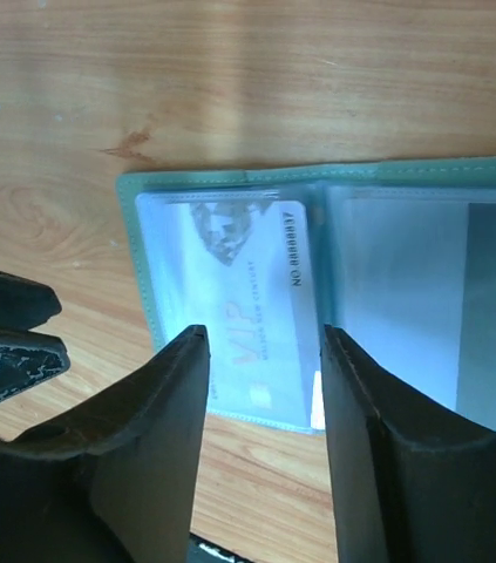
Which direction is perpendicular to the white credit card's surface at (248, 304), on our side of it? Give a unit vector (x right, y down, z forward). (-0.44, 0.38, -0.81)
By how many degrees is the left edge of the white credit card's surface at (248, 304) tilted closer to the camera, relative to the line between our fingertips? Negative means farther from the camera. -24
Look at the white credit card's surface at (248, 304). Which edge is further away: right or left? The left edge
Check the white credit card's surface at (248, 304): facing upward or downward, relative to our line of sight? Down
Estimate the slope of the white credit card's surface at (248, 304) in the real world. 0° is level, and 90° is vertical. 1°
